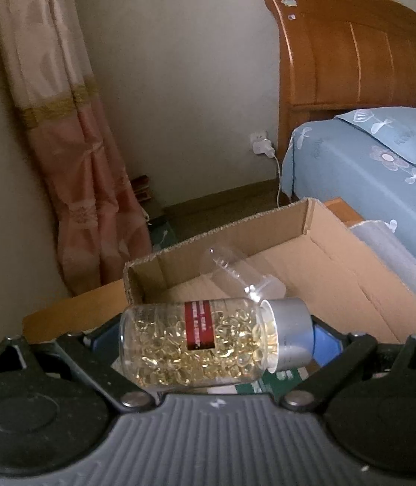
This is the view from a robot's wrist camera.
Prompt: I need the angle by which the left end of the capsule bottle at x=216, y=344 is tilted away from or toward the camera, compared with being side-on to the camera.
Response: 6° toward

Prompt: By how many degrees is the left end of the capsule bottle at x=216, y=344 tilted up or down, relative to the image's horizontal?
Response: 7° down

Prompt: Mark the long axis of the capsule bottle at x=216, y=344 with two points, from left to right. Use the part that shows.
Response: x=118, y=352 and x=312, y=328

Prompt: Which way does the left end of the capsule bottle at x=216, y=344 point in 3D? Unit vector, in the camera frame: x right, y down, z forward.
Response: x=-0.99, y=0.09, z=-0.10

